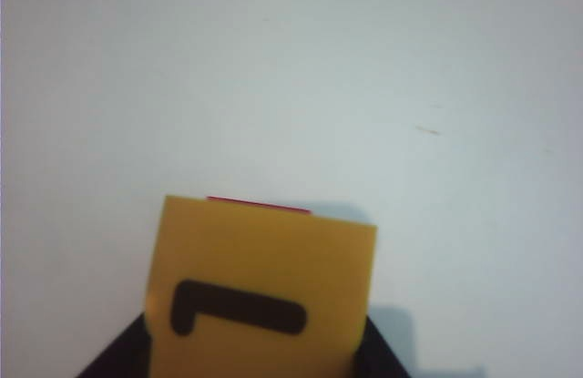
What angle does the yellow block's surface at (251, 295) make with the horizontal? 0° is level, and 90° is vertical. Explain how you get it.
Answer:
Normal (right, down, forward): (-0.10, -0.24, -0.97)
Up: (-0.07, -0.31, -0.95)
Result: 5 deg
